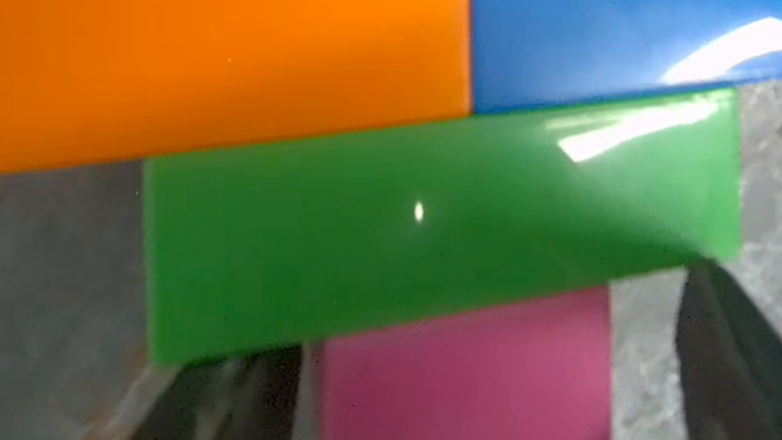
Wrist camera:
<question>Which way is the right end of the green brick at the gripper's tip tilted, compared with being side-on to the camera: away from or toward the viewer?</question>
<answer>away</answer>
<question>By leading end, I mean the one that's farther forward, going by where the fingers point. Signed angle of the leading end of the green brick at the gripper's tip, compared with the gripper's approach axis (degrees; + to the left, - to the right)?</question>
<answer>-75</answer>
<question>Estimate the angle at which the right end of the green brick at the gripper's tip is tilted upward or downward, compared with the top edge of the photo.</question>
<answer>up by 11 degrees</answer>
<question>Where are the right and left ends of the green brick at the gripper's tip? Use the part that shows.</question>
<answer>x=751, y=162 and x=144, y=281</answer>
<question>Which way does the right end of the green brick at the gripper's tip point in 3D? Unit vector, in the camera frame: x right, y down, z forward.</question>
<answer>(0.98, -0.14, 0.10)</answer>
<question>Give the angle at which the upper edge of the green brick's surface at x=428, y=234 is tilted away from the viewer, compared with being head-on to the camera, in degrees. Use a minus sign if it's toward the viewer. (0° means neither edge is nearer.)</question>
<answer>-26</answer>
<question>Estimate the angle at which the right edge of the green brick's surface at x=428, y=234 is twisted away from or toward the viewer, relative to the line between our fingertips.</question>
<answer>away by 15 degrees</answer>
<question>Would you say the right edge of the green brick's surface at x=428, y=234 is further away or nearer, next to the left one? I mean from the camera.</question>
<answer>further away</answer>
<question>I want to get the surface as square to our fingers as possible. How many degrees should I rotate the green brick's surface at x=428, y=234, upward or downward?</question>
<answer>turn it down by 25 degrees</answer>
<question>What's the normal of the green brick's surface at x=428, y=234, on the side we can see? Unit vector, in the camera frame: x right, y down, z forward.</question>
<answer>(0.16, 0.42, -0.89)</answer>
